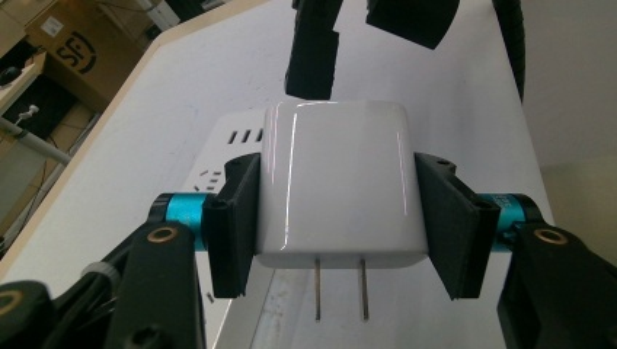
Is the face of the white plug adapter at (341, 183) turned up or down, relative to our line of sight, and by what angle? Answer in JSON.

{"direction": "up", "degrees": 24}

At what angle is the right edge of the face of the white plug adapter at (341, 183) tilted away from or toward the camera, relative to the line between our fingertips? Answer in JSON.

{"direction": "toward", "degrees": 2}

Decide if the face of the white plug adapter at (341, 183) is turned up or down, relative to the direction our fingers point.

up

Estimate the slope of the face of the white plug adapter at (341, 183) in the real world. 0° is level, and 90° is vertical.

25°

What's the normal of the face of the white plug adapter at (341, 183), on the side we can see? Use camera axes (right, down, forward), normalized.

(-0.04, -0.44, -0.90)

